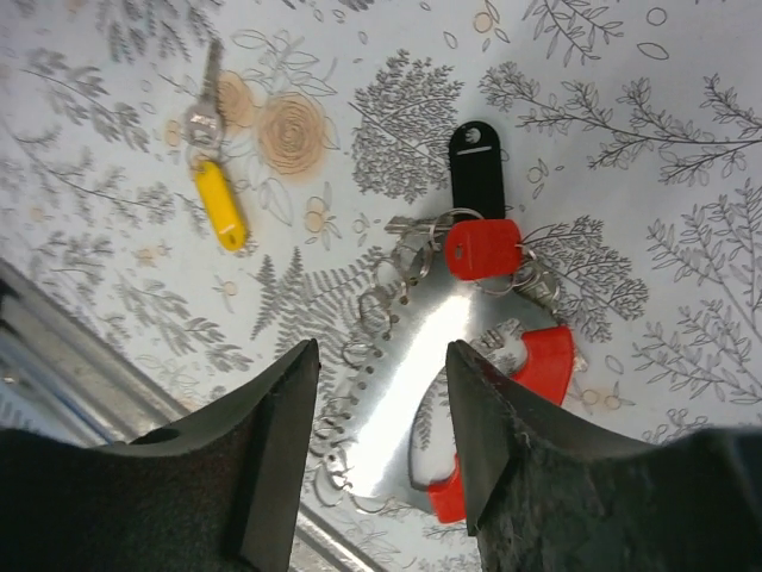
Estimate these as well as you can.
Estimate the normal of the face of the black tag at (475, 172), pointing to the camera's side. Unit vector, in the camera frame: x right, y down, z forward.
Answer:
[-0.43, 0.10, -0.90]
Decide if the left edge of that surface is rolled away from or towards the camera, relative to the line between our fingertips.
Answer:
away
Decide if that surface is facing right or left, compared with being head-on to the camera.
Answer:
left
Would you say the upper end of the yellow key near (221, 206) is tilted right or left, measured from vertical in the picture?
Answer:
left
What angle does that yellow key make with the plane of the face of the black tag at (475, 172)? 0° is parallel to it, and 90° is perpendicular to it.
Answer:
8 deg
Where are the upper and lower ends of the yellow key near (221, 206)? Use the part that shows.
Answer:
(202, 161) and (238, 249)
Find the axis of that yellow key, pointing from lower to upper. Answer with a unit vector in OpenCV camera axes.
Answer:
[-0.37, -0.93, -0.09]
